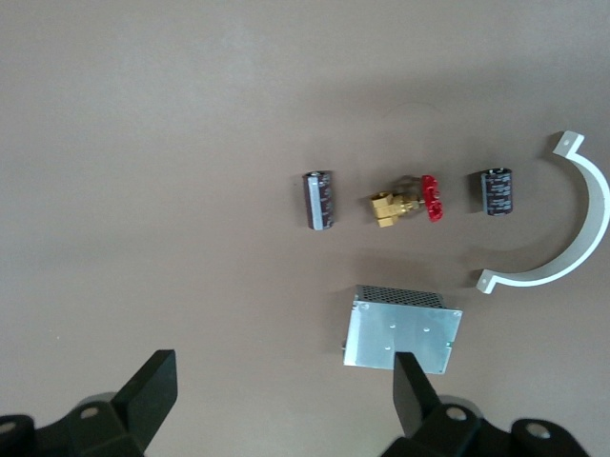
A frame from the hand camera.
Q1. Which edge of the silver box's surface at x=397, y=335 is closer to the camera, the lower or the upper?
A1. upper

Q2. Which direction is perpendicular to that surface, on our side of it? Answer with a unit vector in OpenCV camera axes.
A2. [-0.05, 0.34, -0.94]

